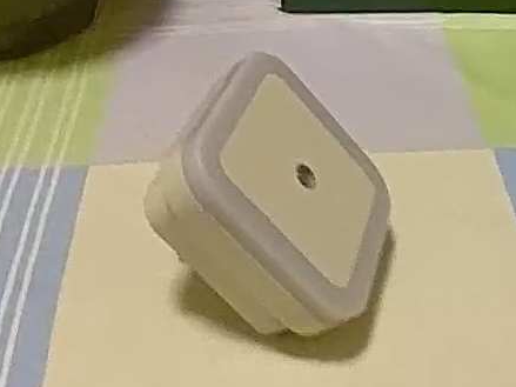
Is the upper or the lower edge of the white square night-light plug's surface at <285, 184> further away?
upper
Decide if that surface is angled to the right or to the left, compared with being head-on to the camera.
right
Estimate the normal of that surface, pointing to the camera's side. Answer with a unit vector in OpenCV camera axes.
[0.66, -0.40, -0.64]
